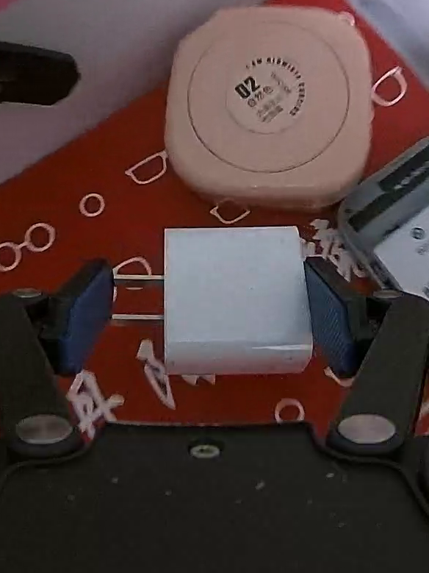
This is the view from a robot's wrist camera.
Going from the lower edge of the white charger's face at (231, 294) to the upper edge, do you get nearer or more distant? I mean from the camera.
more distant
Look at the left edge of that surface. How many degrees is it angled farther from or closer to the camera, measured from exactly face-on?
farther by 1 deg
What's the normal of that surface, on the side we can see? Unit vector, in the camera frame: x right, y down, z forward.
(-0.05, -0.33, -0.94)
